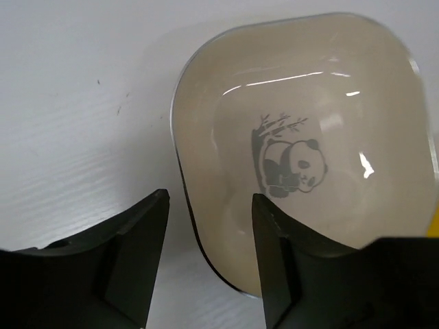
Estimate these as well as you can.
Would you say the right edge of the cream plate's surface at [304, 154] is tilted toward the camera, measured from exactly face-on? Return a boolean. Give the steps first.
Normal (right, down, forward): x=0.18, y=0.01, z=-0.98
Result: false
